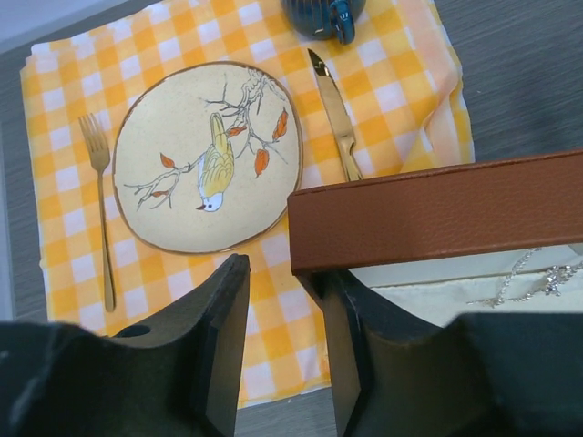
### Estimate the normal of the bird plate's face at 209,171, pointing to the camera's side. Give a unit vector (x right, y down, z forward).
(-0.17, -0.21, -0.96)

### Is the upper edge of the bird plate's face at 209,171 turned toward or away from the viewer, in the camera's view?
Away from the viewer.

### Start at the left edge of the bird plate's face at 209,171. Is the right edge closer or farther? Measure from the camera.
Closer.

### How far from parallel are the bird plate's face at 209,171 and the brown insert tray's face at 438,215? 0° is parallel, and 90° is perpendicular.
9 deg.

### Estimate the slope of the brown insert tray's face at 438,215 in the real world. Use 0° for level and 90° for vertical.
9 deg.

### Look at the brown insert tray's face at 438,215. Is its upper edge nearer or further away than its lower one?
Further away.

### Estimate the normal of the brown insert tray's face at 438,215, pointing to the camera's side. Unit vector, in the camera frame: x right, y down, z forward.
(-0.23, -0.34, -0.91)

